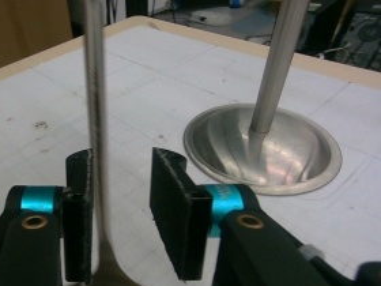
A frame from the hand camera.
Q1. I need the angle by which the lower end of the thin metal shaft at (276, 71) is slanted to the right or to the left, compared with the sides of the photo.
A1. left by 16 degrees

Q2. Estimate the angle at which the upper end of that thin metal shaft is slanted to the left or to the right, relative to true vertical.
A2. 0 degrees

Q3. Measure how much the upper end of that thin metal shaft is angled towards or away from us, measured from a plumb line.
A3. 0 degrees

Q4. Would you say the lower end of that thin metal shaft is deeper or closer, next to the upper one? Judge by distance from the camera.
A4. deeper

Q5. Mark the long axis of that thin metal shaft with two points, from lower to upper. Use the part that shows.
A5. (258, 132) and (296, 0)

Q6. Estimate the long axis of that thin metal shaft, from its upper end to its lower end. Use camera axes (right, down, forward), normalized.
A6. [-0.07, 0.78, 0.62]

